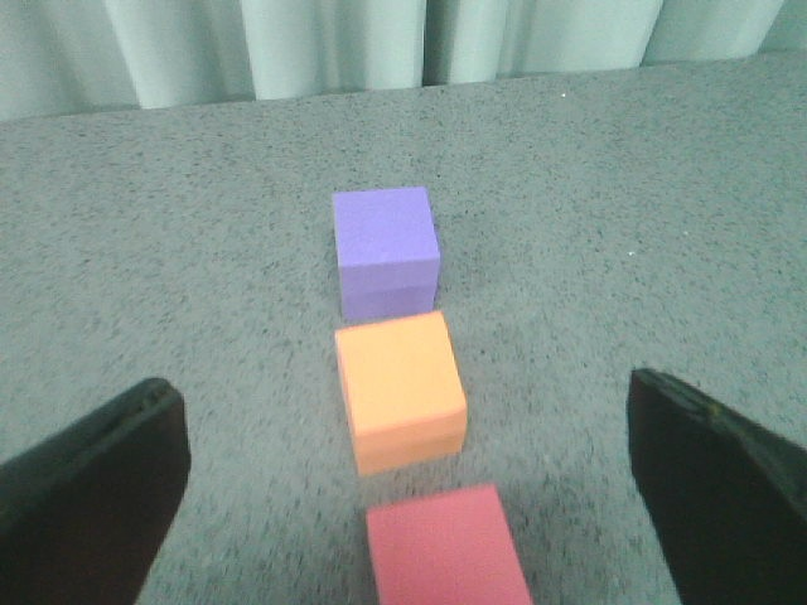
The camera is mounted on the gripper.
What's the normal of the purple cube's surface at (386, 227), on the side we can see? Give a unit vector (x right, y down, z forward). x=0.03, y=-0.56, z=-0.83
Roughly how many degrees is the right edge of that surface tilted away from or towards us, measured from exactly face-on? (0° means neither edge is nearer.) 0 degrees
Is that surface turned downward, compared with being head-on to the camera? no
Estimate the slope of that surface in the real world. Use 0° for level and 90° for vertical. 1 degree
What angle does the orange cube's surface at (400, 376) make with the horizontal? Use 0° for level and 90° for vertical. 1 degree
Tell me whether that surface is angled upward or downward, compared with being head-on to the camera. up
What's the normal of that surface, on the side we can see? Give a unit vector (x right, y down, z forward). x=0.02, y=-0.57, z=-0.82
